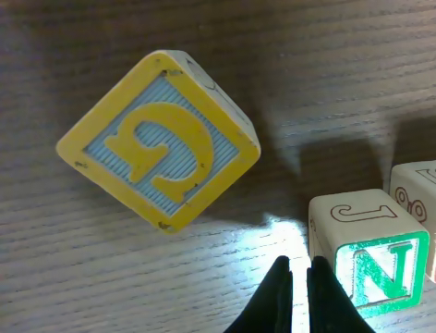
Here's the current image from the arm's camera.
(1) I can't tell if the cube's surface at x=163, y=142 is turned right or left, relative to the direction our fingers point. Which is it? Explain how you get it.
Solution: Normal (right, down, forward): (-0.04, 0.33, -0.94)
Fingers: (0.23, -0.44, 0.87)
Result: Right
